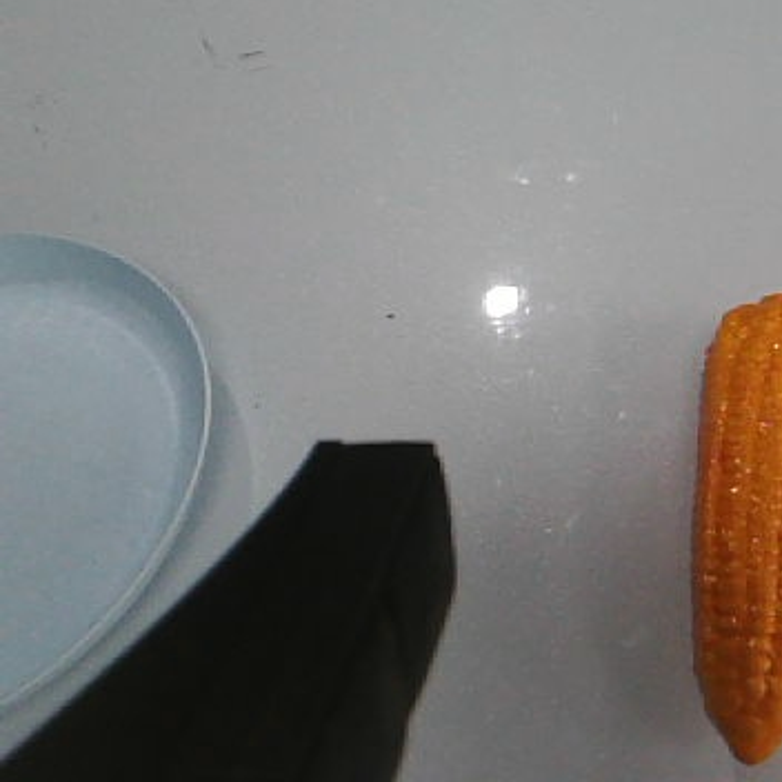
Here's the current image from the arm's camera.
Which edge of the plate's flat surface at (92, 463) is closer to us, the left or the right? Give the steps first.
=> Normal (right, down, forward): [-0.29, -0.43, -0.85]
Result: right
